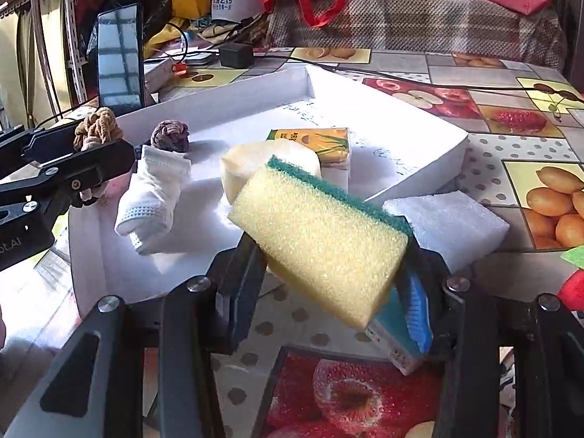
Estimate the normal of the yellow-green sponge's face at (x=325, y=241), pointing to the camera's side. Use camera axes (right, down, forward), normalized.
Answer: (-0.39, -0.18, -0.90)
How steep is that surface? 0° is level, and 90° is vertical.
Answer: 38°
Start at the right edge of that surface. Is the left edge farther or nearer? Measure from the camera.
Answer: Farther
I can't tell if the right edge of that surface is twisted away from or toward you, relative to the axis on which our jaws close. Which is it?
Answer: Toward
